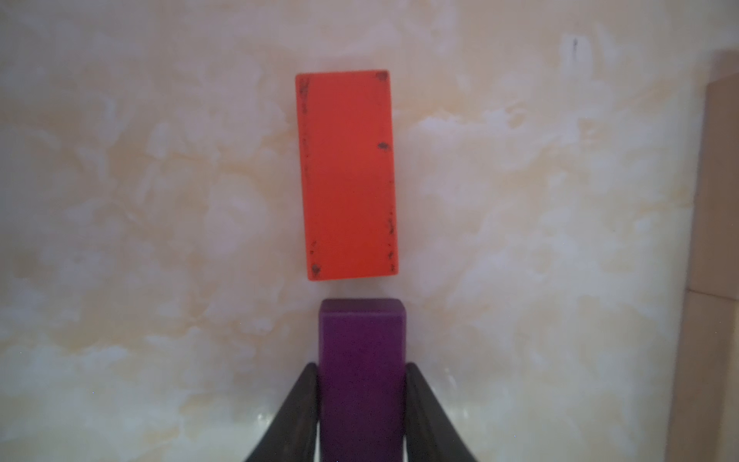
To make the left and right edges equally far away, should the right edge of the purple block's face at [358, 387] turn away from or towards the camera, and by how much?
Turn it 1° towards the camera
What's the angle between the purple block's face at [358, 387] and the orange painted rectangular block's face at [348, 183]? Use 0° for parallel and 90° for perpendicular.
5°
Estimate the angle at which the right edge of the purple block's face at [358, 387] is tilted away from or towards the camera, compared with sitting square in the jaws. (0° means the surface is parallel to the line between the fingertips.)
2° away
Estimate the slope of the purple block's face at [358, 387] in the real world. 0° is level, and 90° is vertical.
5°
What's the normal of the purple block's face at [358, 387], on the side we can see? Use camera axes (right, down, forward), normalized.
[0.06, -0.02, -1.00]
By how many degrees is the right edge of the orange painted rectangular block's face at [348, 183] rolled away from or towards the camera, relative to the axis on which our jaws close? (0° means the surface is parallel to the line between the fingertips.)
2° away
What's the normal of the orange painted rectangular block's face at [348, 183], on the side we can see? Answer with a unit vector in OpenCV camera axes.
[0.07, 0.06, -1.00]
